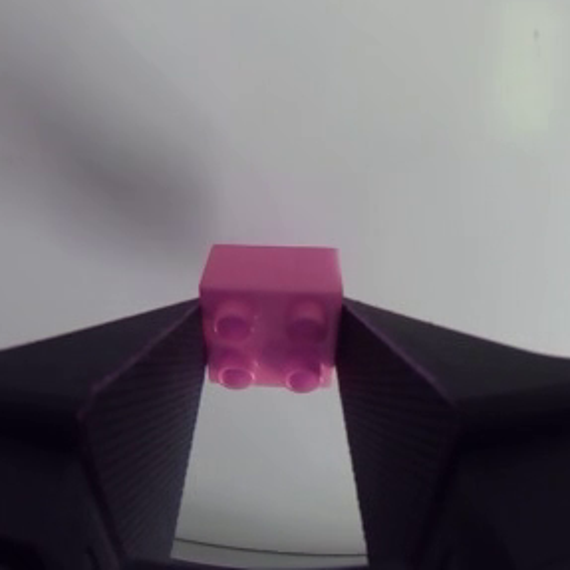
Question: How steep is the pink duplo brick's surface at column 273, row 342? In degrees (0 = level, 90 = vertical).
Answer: 3°

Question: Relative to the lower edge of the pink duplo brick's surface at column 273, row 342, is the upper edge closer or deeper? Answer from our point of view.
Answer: closer

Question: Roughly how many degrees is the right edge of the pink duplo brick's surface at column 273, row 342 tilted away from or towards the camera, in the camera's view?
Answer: towards the camera by 3°

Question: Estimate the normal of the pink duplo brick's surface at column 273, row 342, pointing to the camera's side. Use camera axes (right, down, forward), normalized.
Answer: x=-0.02, y=0.42, z=-0.91

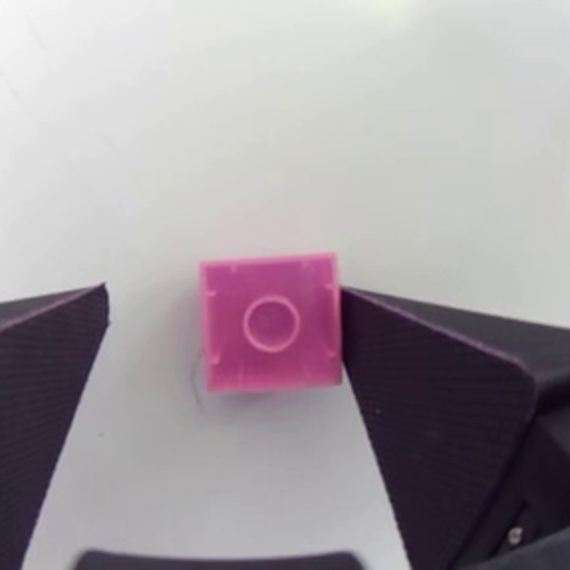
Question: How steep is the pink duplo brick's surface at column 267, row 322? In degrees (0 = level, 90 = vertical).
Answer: 5°

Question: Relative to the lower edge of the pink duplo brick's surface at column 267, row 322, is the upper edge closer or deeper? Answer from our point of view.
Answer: closer

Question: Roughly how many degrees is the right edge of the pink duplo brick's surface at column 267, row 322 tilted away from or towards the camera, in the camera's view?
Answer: away from the camera by 4°

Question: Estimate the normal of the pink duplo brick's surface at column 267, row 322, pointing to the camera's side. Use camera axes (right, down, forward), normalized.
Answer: x=0.11, y=0.14, z=-0.98

